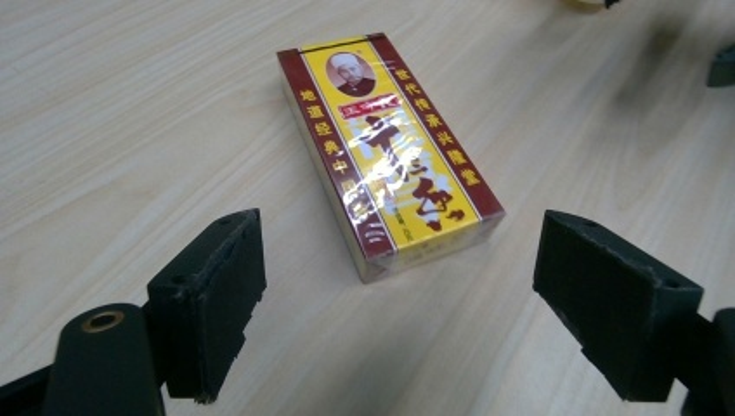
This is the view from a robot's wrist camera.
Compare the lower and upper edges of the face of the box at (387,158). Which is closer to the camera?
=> lower
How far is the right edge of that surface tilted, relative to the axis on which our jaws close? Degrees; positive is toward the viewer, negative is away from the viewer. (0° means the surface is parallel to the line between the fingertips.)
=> -3
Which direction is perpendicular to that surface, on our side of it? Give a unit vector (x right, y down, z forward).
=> (0.06, -0.51, -0.86)
